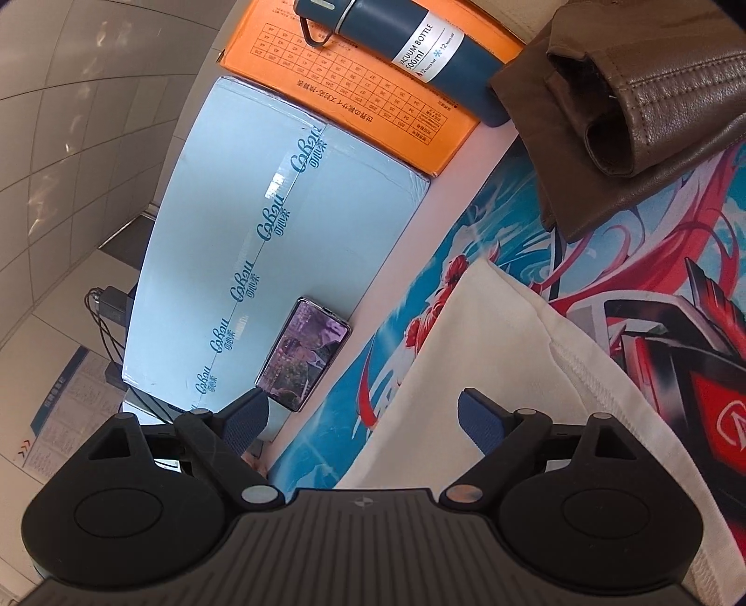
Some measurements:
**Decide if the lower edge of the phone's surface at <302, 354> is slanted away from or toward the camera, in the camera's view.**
away

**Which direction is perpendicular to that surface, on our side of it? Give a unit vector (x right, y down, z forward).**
(-0.15, 0.31, -0.94)

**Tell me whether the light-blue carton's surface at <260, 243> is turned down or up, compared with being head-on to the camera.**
down

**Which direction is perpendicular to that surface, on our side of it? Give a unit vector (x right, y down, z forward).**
(0.12, 0.43, -0.90)

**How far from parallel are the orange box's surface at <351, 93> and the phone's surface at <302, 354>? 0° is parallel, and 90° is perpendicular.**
21°

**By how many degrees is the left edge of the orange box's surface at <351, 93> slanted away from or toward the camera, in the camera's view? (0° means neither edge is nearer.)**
4° away

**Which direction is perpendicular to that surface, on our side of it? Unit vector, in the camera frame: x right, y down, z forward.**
(-0.02, 0.61, -0.79)

